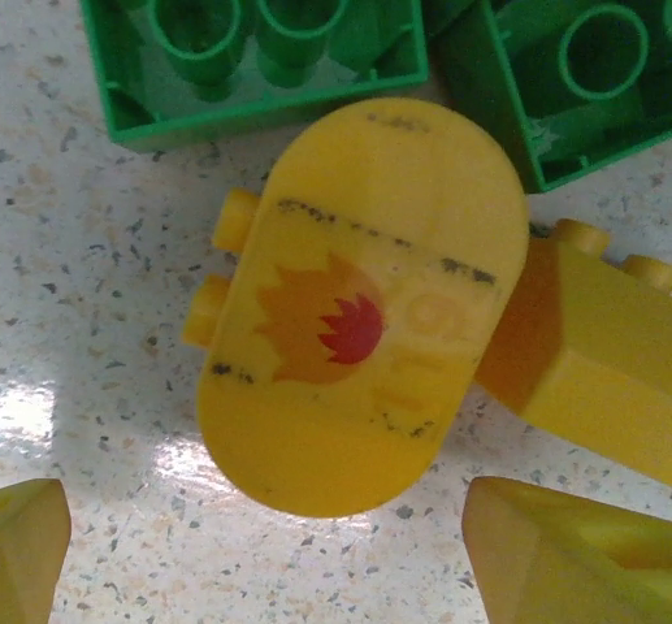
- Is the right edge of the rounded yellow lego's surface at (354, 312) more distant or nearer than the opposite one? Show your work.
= Normal (right, down, forward): (0.16, 0.20, -0.97)
Result: More distant.
